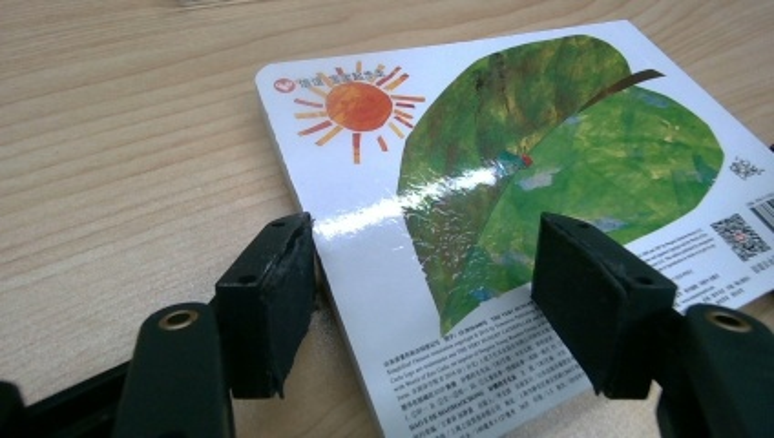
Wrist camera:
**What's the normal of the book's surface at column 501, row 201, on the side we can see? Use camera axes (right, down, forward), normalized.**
[0.15, -0.48, -0.86]

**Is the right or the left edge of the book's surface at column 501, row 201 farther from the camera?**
The right edge

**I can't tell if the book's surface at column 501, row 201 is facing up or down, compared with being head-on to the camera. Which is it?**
Up

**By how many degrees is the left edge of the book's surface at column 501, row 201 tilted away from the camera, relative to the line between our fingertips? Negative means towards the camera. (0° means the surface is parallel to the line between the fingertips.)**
-8

